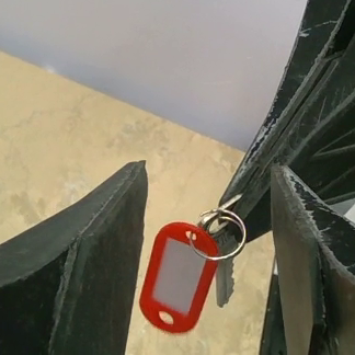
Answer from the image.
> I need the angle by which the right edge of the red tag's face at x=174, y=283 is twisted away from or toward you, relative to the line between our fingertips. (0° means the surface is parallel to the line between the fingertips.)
0°
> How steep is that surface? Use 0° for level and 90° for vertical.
44°
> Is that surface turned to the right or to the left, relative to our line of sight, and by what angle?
6° left
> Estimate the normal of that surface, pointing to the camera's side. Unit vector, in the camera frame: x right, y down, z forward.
x=-0.10, y=0.03, z=-0.99
